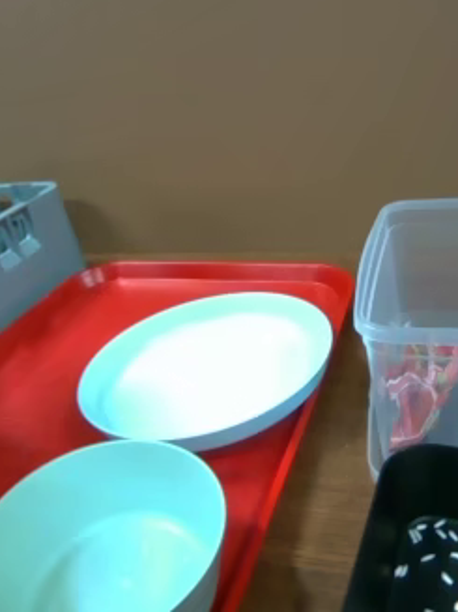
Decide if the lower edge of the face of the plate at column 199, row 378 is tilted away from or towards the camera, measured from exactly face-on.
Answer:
Towards.
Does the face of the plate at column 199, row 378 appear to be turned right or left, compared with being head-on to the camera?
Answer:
Left.
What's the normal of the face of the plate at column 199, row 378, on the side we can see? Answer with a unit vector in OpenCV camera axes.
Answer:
x=-0.17, y=-0.86, z=-0.48
